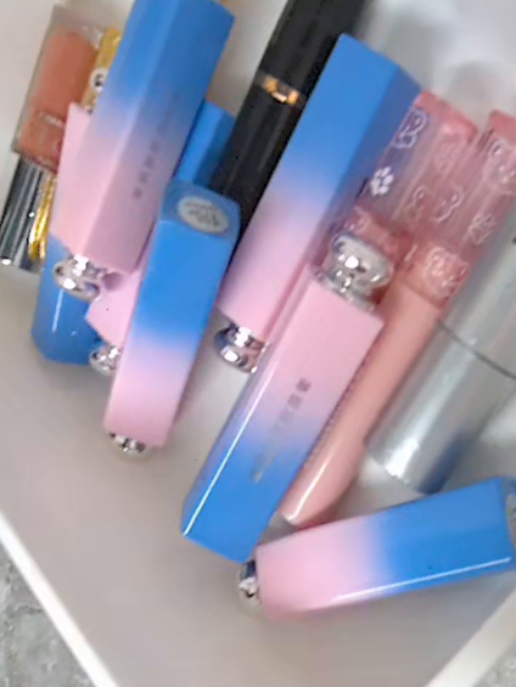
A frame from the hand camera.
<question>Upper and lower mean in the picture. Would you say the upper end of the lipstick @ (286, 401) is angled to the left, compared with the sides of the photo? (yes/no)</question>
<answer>no</answer>
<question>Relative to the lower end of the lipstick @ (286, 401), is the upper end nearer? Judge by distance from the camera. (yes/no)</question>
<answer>yes</answer>
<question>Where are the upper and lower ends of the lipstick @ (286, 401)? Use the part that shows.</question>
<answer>(372, 247) and (204, 547)</answer>
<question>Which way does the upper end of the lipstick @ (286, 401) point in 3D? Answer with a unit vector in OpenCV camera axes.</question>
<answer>[0.49, -0.84, -0.24]</answer>
